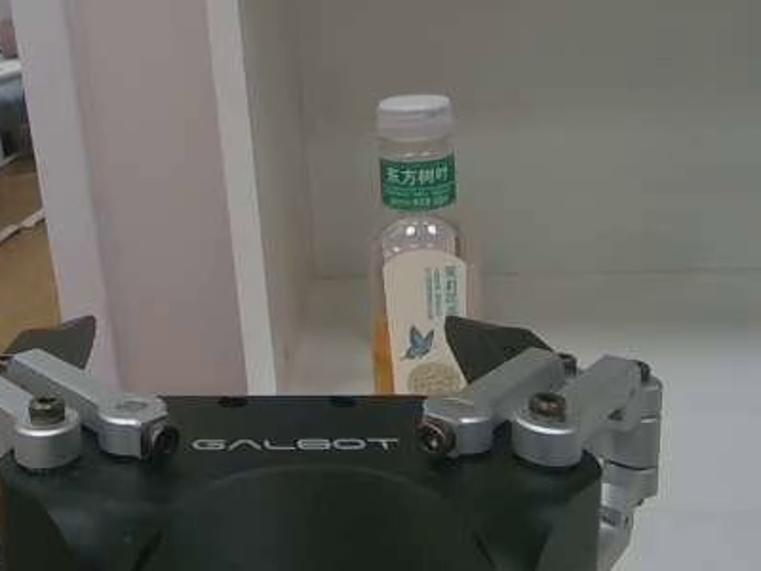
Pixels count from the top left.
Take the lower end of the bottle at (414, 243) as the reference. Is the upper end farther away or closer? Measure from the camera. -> closer
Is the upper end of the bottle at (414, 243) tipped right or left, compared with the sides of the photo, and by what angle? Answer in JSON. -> {"direction": "right", "degrees": 1}
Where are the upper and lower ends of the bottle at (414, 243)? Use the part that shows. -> (416, 96) and (412, 395)
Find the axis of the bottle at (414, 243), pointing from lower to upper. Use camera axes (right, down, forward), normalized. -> x=0.02, y=-0.97, z=-0.24
